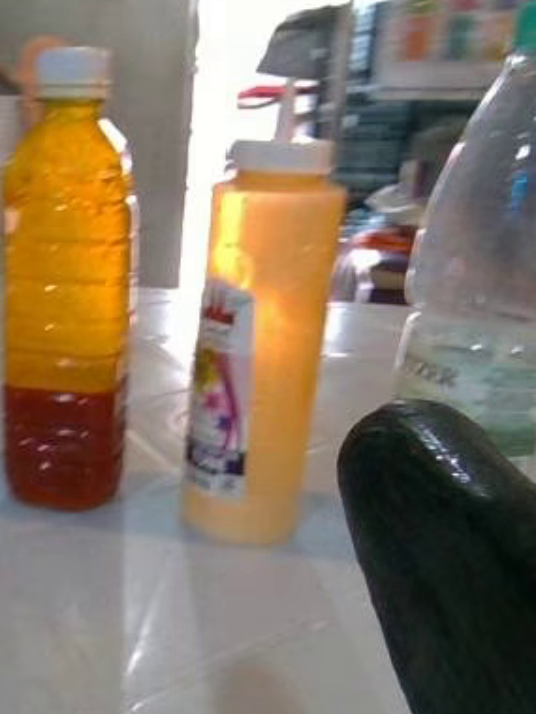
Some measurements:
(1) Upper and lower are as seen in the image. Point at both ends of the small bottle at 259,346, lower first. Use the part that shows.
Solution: 227,540 and 292,140
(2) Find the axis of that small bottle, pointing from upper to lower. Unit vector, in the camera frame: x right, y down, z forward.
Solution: [-0.14, 0.96, 0.24]
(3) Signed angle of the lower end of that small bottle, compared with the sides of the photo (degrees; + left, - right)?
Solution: 9
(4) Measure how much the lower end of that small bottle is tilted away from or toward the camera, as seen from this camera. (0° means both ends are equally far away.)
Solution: Away from the camera by 14°
